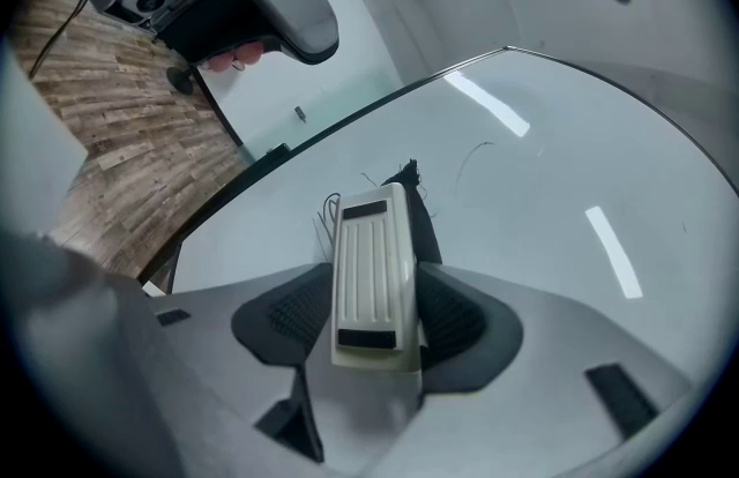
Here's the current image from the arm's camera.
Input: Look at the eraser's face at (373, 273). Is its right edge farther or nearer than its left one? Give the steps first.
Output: Normal (right, down, forward): [-0.28, -0.26, -0.93]
Result: nearer
